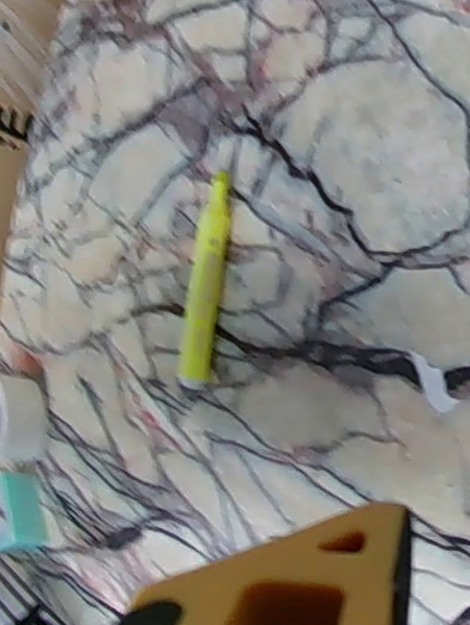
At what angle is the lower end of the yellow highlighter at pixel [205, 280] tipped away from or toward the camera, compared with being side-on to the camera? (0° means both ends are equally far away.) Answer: toward by 3 degrees
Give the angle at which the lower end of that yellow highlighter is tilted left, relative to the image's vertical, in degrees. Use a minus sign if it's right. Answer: 8
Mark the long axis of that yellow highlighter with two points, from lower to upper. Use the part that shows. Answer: [192, 388] and [222, 171]
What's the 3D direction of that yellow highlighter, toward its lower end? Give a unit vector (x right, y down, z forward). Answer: (-0.15, 0.99, -0.02)
